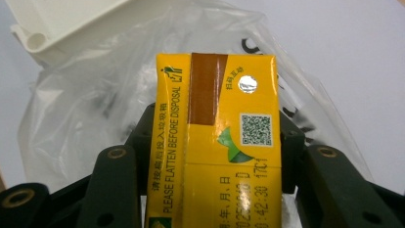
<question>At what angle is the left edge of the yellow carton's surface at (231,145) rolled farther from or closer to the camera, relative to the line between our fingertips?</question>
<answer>1 degree farther from the camera</answer>
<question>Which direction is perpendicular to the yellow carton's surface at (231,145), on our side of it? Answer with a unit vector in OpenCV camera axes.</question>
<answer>(0.01, -0.22, -0.98)</answer>
